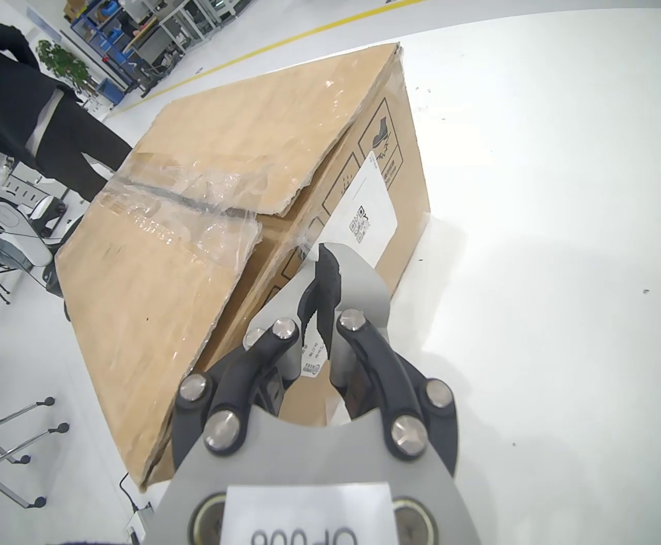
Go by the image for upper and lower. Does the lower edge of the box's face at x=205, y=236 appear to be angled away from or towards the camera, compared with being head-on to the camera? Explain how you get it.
Normal (right, down, forward): (-0.42, -0.35, -0.84)
Result: towards
